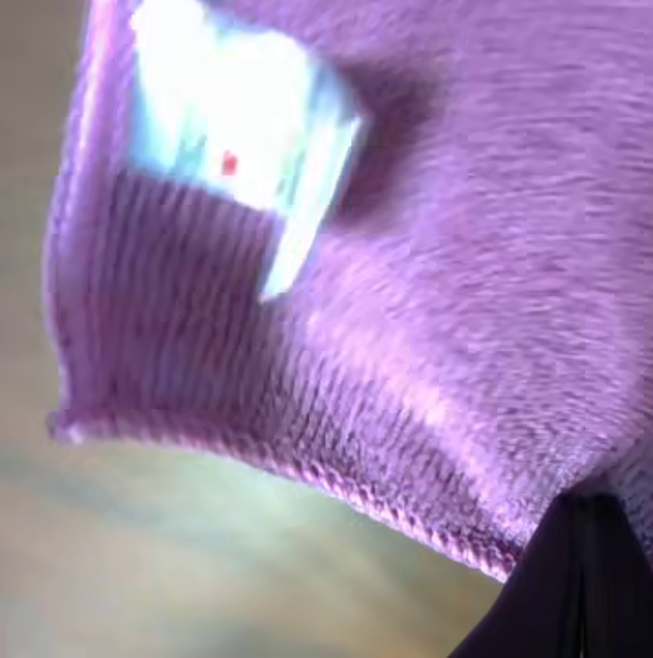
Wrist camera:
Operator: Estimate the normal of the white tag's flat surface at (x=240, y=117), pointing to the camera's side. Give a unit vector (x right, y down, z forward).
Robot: (-0.47, 0.44, -0.76)
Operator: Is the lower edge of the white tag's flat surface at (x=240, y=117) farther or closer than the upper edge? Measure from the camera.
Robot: Farther.
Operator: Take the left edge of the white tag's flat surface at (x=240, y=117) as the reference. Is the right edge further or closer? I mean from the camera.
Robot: Closer.
